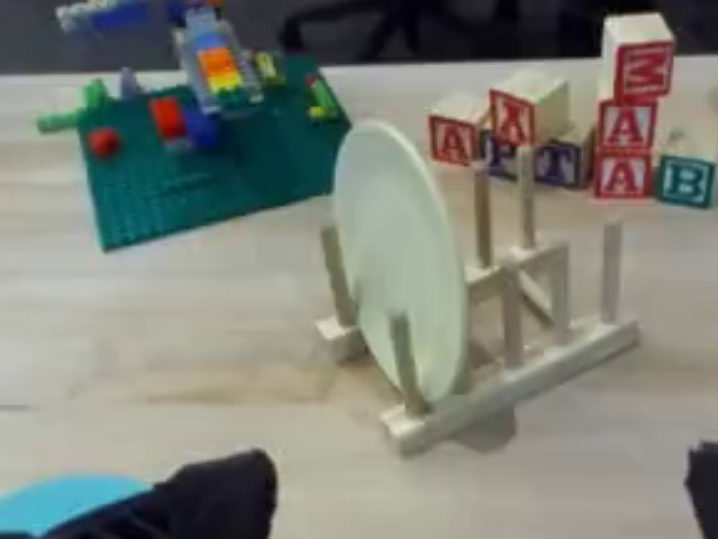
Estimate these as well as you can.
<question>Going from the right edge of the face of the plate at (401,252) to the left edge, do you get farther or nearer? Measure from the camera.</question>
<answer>farther</answer>
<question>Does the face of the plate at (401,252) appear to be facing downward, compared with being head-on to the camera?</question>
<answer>yes</answer>
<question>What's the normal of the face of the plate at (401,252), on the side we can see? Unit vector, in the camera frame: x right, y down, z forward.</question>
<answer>[-0.89, 0.24, -0.39]</answer>
